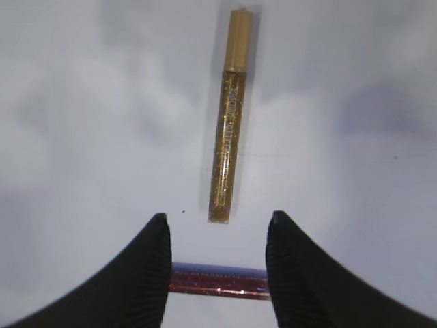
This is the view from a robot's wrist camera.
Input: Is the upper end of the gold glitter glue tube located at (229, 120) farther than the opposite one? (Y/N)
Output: N
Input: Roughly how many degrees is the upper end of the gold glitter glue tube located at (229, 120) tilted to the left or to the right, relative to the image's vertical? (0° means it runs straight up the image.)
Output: Right by 6°.
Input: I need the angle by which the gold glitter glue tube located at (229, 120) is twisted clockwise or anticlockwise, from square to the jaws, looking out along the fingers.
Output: Clockwise by 6°.
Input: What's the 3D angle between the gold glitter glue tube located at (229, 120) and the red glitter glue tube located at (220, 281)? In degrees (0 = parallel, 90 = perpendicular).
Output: 87°.
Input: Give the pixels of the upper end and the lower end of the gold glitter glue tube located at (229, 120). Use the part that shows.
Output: (241, 9) and (218, 223)
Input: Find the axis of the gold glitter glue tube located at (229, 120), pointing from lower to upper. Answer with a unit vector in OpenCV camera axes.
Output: [0.10, -0.95, -0.30]
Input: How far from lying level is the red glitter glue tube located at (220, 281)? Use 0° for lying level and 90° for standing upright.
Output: 0°.
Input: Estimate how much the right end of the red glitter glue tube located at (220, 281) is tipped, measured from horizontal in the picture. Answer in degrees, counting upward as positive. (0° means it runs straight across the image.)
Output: -5
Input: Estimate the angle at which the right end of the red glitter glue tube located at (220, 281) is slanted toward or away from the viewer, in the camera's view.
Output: Toward by 2°.
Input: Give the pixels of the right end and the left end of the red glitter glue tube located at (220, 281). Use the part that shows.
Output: (270, 286) and (171, 277)
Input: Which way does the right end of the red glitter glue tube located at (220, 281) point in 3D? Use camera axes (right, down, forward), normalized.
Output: [1.00, 0.07, -0.06]
